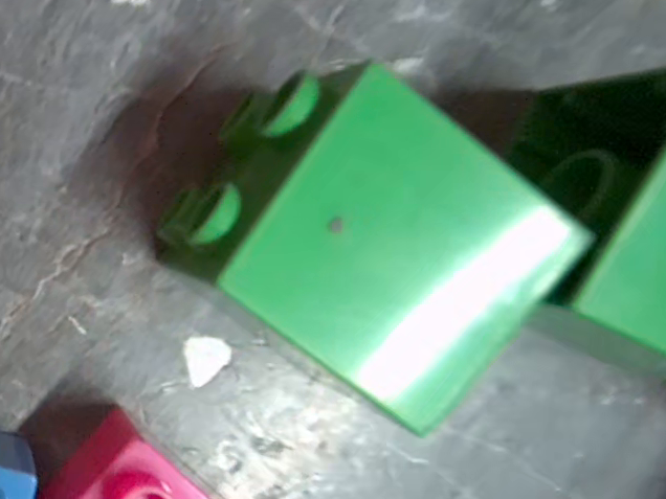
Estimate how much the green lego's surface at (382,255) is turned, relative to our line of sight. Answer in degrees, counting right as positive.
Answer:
28
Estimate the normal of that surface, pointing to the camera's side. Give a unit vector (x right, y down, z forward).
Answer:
[0.42, 0.10, -0.90]
